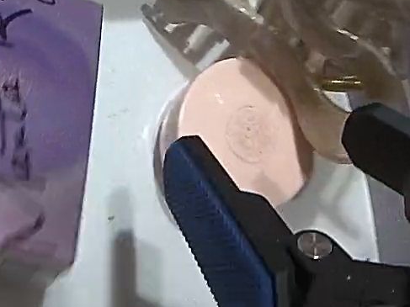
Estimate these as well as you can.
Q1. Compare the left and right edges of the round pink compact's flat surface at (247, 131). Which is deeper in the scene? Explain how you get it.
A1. Normal (right, down, forward): x=0.40, y=-0.18, z=-0.90
Result: Right

